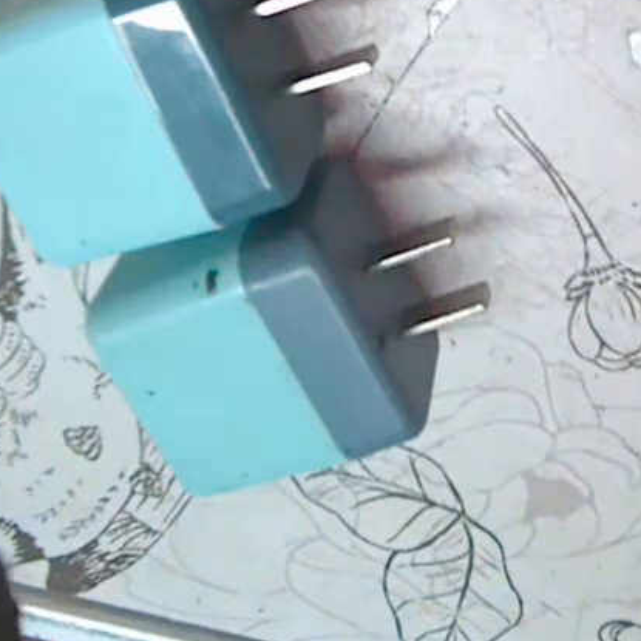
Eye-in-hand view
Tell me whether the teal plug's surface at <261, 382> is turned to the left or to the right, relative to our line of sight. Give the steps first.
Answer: Normal (right, down, forward): x=-0.23, y=0.61, z=-0.76
Result: left
